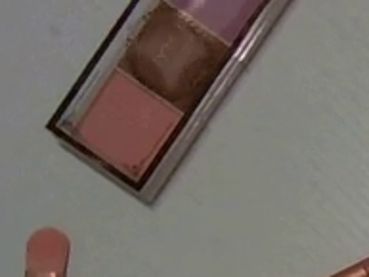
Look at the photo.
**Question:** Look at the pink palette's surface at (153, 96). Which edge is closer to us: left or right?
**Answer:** the right edge

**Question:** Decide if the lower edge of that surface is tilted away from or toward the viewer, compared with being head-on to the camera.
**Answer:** toward the viewer

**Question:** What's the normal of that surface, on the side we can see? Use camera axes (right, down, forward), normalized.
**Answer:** [-0.45, -0.37, -0.81]

